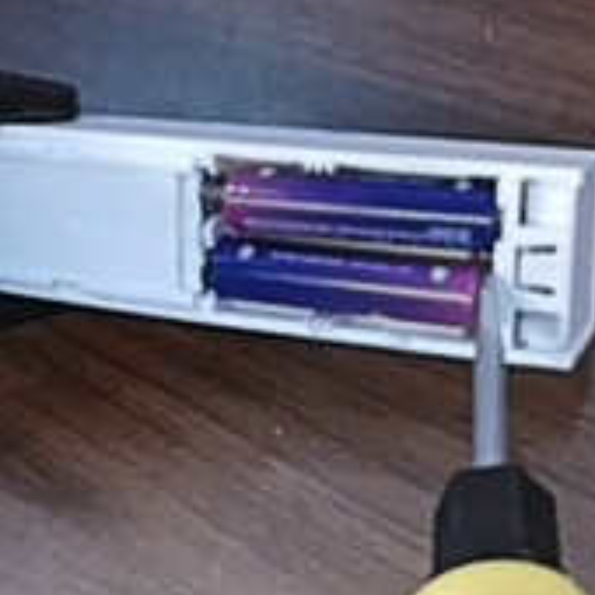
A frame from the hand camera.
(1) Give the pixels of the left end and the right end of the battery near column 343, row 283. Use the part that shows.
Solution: column 207, row 268 and column 479, row 297
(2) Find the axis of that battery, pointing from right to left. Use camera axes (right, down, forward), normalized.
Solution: x=-0.92, y=-0.10, z=0.37
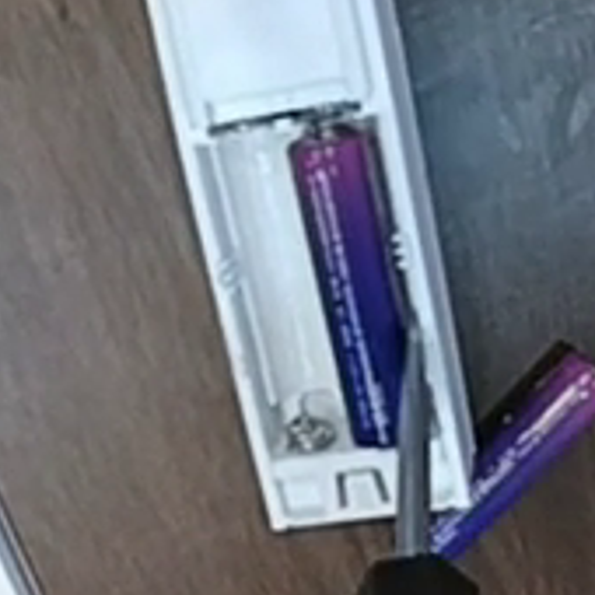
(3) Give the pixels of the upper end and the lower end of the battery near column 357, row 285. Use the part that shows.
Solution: column 330, row 123 and column 385, row 447
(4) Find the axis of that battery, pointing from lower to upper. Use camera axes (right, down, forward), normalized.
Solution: x=-0.18, y=-0.95, z=-0.24
